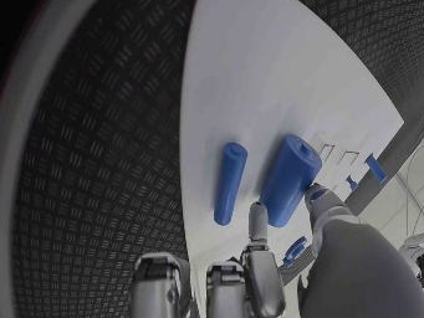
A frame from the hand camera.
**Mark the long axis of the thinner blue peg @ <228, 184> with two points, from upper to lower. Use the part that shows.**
<237, 143> and <220, 225>

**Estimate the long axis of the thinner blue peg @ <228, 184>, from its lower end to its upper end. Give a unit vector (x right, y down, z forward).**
[0.14, -0.82, -0.55]

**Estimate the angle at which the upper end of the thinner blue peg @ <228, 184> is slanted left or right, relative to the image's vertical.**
11° right

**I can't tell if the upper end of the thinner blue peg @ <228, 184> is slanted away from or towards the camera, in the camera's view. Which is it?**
towards the camera

